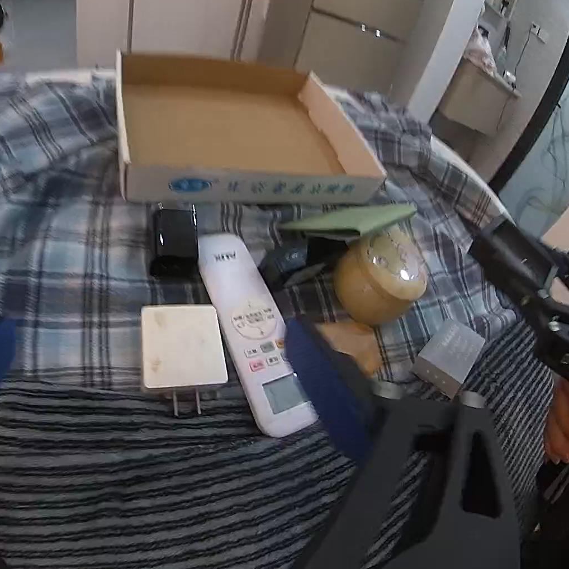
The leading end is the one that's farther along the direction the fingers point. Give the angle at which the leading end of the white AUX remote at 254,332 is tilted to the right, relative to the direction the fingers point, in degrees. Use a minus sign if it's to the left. -10
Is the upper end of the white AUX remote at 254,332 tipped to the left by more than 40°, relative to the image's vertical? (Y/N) N
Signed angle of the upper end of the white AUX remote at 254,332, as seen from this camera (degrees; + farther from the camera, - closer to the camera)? 23
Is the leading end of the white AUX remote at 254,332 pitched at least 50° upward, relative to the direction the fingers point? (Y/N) N
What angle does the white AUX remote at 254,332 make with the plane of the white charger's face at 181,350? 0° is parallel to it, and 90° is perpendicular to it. 5°
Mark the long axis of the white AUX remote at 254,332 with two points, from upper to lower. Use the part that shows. 217,230 and 286,435
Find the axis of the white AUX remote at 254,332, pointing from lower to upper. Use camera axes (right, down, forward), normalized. x=-0.38, y=-0.81, z=0.44
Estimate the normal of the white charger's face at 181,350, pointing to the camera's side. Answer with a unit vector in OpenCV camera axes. x=0.41, y=-0.50, z=-0.76
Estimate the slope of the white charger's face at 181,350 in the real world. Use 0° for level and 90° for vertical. 2°
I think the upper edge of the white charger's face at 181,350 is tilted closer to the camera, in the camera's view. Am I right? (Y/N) N
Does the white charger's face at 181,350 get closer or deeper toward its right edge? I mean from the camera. deeper
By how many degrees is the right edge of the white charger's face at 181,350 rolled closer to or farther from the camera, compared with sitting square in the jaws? 5° farther from the camera
